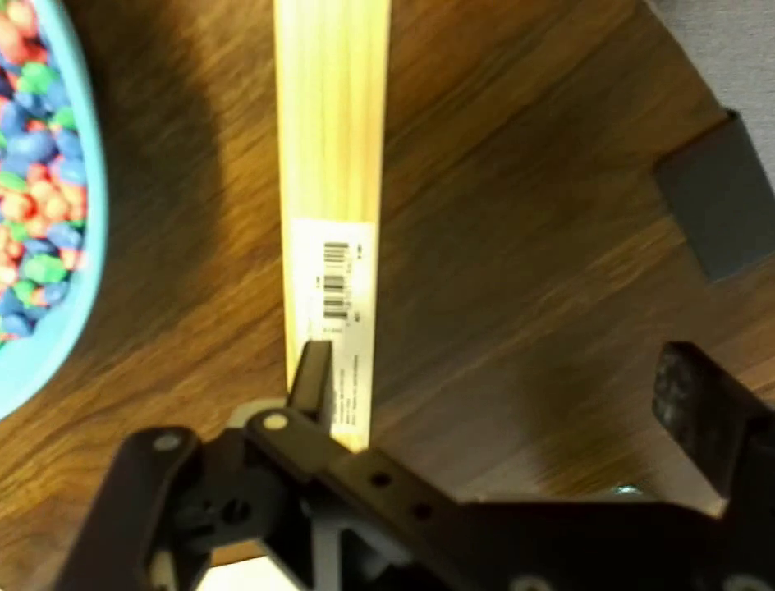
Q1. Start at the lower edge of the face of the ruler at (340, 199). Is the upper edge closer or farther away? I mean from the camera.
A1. closer

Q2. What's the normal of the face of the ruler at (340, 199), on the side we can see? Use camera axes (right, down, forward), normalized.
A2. x=0.00, y=0.51, z=-0.86

